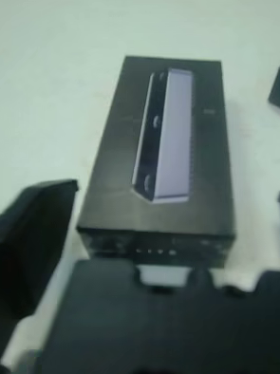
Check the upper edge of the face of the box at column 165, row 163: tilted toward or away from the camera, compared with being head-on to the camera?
Away.
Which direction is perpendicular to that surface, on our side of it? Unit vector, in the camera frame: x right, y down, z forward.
(-0.07, -0.63, -0.77)
